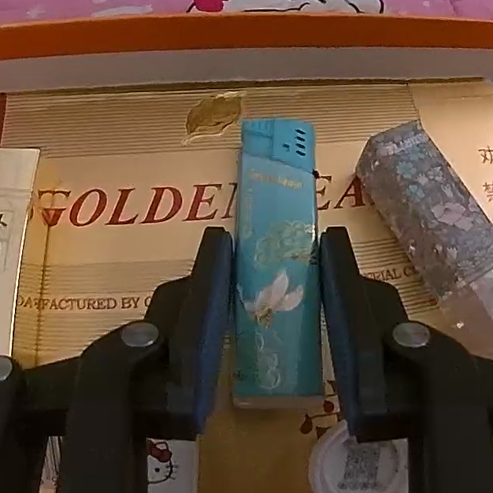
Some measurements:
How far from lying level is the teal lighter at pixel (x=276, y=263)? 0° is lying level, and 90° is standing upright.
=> 3 degrees
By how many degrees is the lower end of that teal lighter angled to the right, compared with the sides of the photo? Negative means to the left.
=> -1
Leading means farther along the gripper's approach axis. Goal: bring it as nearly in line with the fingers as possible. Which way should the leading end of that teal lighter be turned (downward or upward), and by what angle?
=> Turn it 37 degrees down
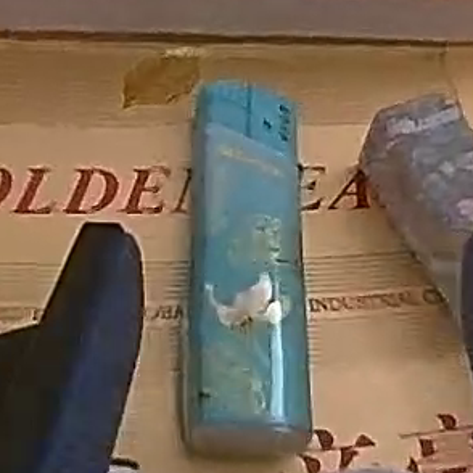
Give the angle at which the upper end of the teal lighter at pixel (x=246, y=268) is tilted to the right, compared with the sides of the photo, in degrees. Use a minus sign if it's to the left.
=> 0
